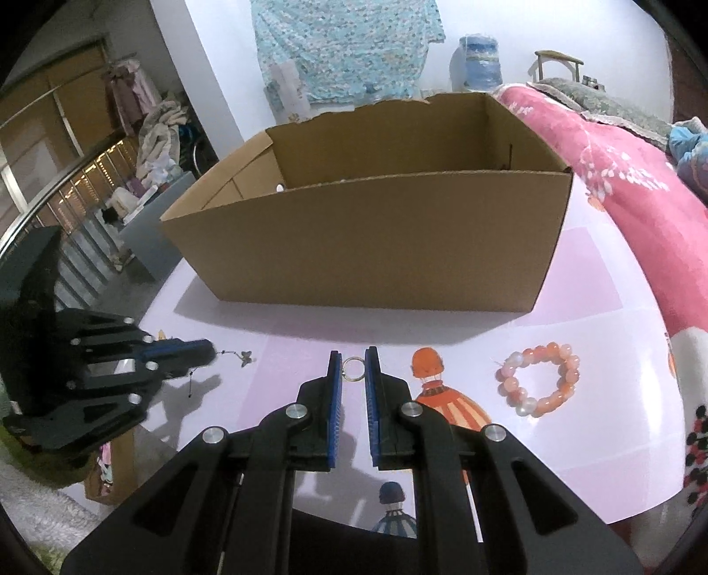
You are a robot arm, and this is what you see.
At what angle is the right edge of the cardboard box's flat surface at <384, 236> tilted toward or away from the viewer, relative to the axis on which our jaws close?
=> Toward by 13 degrees.
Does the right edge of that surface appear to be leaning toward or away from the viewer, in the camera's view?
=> Toward.
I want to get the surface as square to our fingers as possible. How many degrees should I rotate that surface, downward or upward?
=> Turn it up by 40 degrees.
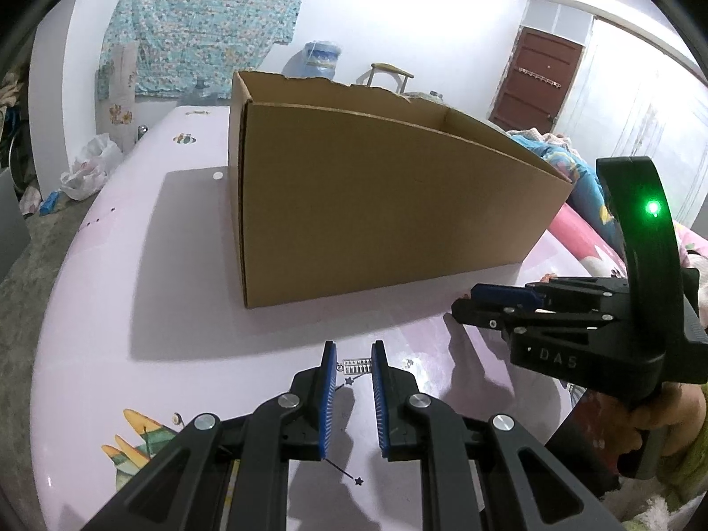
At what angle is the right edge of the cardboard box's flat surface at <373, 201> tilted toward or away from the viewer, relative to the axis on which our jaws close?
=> Away by 22 degrees.
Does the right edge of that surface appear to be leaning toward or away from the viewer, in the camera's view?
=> Away.
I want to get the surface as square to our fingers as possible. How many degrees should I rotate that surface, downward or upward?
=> Turn it up by 38 degrees.
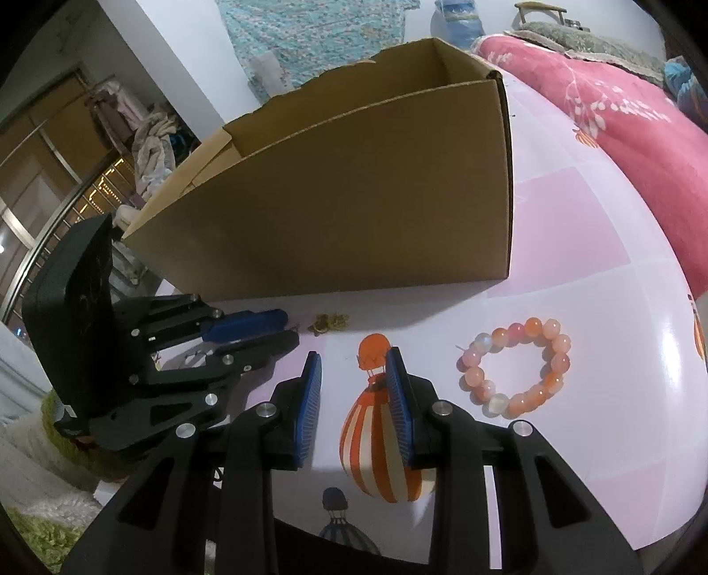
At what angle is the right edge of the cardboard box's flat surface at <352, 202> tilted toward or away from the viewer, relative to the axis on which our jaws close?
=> Toward by 9 degrees.
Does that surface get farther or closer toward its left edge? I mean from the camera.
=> Farther.
